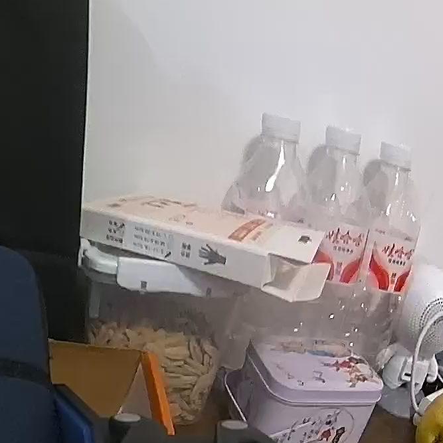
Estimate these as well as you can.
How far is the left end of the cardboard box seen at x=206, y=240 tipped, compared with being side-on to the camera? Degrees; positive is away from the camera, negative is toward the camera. 13
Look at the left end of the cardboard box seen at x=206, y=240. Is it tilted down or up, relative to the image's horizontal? Up.
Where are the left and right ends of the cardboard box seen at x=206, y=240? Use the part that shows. x=82, y=210 and x=328, y=274
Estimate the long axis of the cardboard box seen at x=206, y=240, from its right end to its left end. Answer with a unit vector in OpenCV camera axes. [-0.96, -0.21, 0.18]
